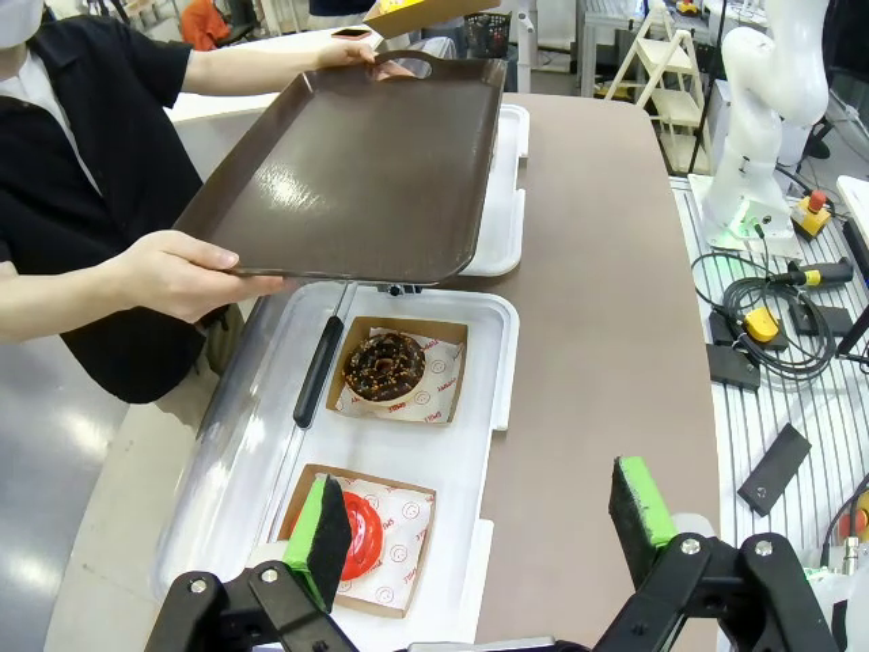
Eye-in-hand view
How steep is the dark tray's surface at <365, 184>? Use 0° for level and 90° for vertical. 5 degrees
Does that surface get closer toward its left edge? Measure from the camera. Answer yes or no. No
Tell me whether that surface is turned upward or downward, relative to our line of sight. Upward
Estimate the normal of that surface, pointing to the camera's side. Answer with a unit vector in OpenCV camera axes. (-0.14, -0.58, -0.80)
